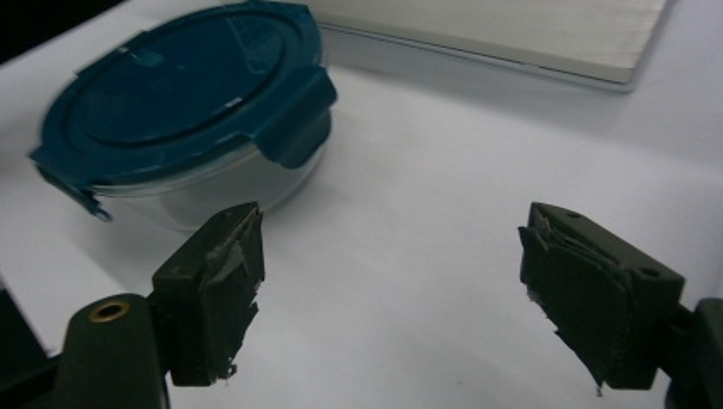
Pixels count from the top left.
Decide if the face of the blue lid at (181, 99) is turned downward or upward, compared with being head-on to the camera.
up
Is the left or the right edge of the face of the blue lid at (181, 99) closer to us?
right
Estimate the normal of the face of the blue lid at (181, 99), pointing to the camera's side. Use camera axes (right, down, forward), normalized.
x=-0.19, y=-0.58, z=-0.80
